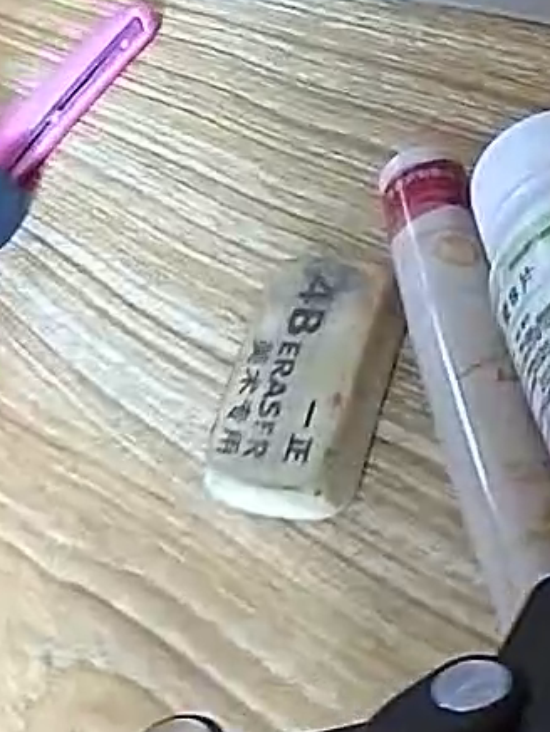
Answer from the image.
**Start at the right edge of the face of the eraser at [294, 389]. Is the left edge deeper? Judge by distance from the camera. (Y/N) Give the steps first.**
Normal (right, down, forward): [-0.50, -0.51, -0.70]
Result: Y

